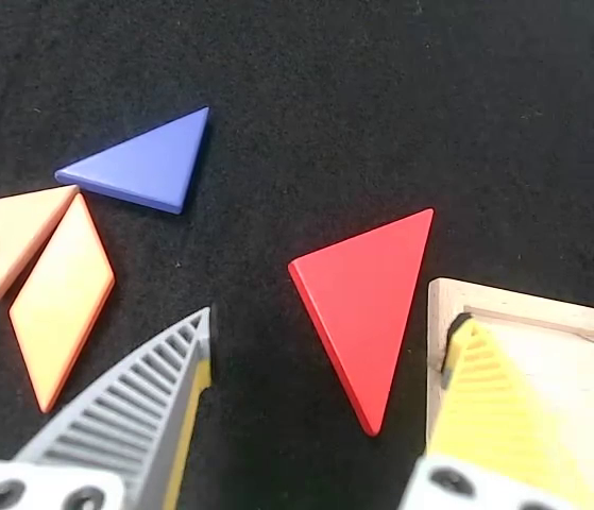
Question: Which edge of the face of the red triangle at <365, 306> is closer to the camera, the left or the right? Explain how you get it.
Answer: Normal (right, down, forward): x=0.26, y=-0.34, z=-0.91
Result: Left.

